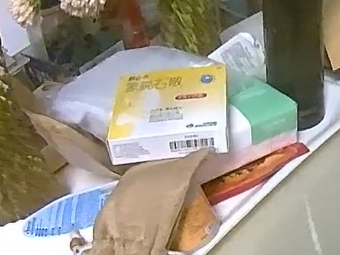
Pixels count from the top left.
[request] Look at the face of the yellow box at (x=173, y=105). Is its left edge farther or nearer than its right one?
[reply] Farther.
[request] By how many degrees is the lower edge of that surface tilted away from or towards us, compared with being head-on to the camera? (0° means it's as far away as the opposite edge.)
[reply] 53 deg towards.
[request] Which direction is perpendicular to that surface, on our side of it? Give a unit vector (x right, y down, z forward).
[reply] (-0.14, -0.77, -0.63)
